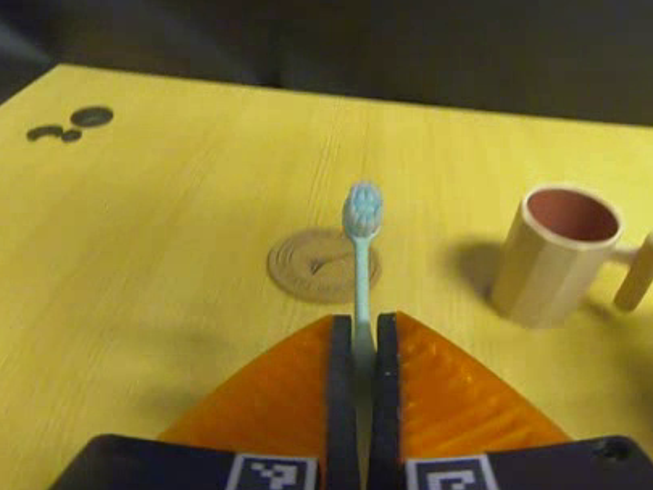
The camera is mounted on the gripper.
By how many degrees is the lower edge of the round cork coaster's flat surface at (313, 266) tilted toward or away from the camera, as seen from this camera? Toward by 44 deg
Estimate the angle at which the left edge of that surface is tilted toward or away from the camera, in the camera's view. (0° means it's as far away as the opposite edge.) Toward by 5 deg
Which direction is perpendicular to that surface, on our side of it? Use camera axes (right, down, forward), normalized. (0.07, -0.72, -0.69)
